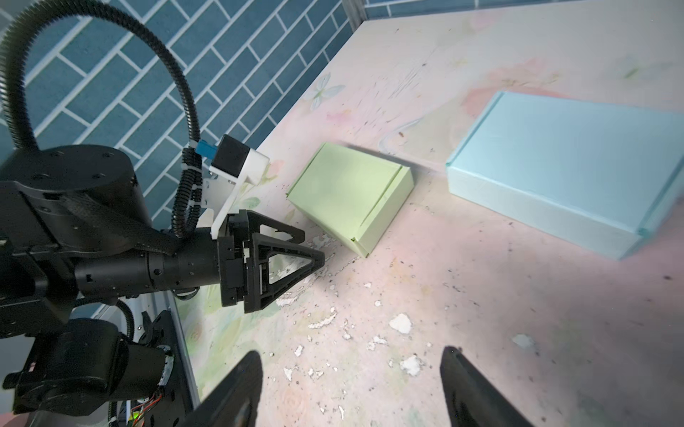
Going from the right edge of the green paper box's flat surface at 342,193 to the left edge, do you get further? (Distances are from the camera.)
yes
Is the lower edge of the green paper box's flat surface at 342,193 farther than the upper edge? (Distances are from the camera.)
no
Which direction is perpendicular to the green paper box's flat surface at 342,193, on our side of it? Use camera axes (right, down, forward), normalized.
[-0.47, -0.49, -0.73]
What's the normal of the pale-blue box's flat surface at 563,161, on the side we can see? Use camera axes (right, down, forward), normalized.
[-0.47, -0.48, -0.74]
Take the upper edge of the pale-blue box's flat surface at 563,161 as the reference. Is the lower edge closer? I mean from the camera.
yes
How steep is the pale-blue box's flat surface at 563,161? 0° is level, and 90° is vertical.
1 degree
